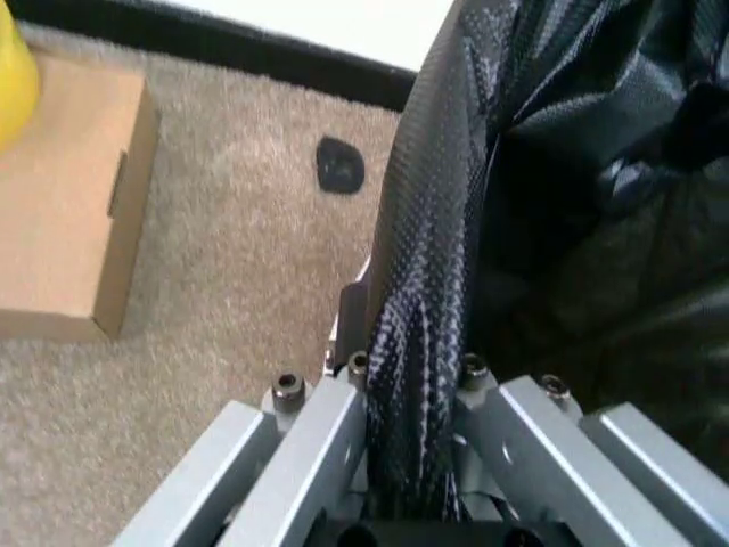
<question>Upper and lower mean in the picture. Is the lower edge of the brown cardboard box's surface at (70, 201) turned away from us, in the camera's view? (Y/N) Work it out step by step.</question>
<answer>Normal (right, down, forward): [0.31, -0.38, -0.87]
Result: N</answer>
